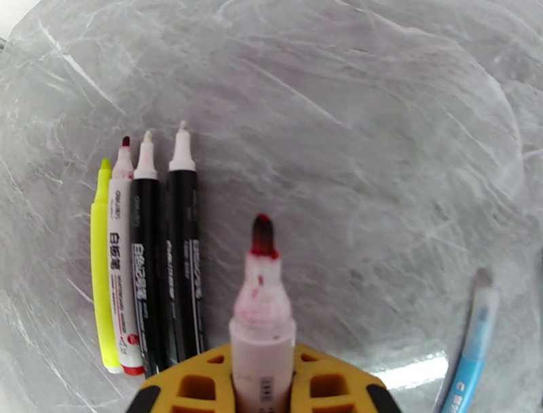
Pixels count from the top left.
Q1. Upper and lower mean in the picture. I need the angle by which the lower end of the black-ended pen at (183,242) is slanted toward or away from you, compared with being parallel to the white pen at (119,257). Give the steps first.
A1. Ends: lower (191,360); upper (185,121)
Axis, upper to lower (right, down, forward): x=0.03, y=0.99, z=-0.11
Other ends: lower (134,375); upper (123,136)
Other axis, upper to lower: x=0.04, y=0.99, z=-0.11
Result: 0°

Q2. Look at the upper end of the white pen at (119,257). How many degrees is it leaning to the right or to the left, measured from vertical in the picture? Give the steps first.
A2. Ends: upper (123,136); lower (134,375)
Result: left by 3°

